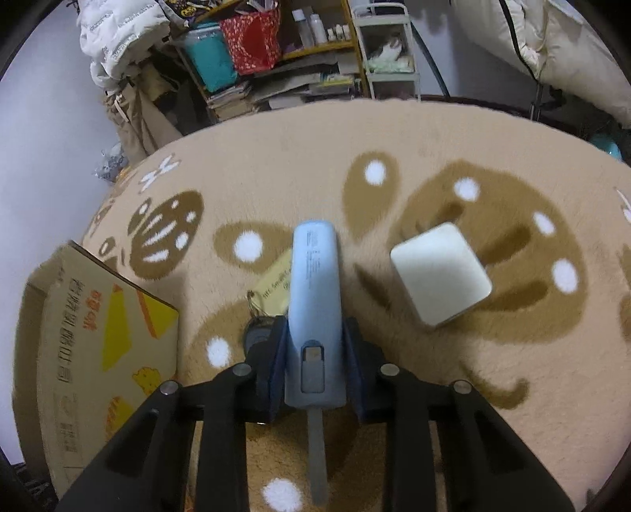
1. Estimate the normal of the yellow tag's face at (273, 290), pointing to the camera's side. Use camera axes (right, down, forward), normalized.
(-0.21, -0.48, -0.85)
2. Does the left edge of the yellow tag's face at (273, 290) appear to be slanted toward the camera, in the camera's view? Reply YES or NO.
NO
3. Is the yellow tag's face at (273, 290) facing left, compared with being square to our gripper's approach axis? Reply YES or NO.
YES
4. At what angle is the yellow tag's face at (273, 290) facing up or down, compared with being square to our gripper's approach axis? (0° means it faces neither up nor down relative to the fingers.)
43° up
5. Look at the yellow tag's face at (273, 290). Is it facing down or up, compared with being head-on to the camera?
Up
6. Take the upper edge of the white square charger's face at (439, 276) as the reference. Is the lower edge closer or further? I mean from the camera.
Closer
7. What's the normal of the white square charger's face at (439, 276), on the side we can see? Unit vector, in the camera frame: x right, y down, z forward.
(-0.33, -0.42, -0.85)
